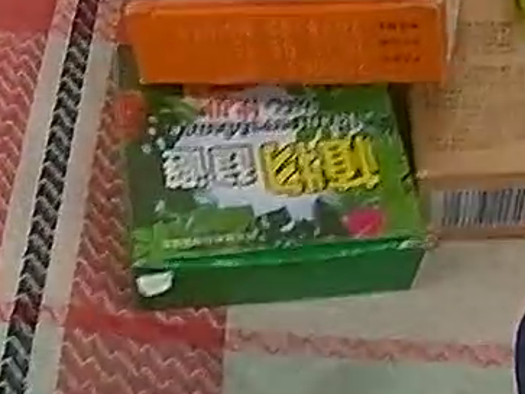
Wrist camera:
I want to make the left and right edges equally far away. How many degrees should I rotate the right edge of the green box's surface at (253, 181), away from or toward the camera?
turn it 5 degrees toward the camera
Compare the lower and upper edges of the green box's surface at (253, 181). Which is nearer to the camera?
lower
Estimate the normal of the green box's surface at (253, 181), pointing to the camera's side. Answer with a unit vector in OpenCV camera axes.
[0.07, -0.61, -0.79]
